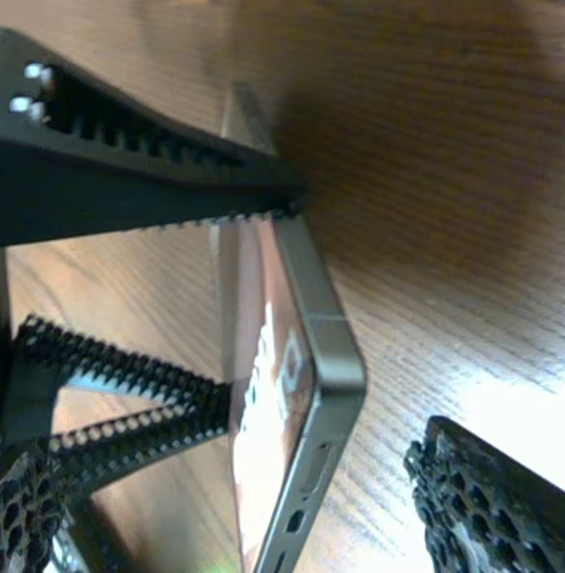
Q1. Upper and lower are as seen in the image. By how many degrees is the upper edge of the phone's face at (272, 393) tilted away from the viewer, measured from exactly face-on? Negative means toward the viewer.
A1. 1

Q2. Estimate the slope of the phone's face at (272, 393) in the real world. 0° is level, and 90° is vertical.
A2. 32 degrees

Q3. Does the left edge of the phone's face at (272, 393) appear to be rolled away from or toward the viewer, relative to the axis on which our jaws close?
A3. Away

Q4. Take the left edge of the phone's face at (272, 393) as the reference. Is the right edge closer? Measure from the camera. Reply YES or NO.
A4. YES

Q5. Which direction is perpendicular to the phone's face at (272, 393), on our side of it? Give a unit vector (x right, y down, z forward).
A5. x=-0.97, y=-0.04, z=-0.25

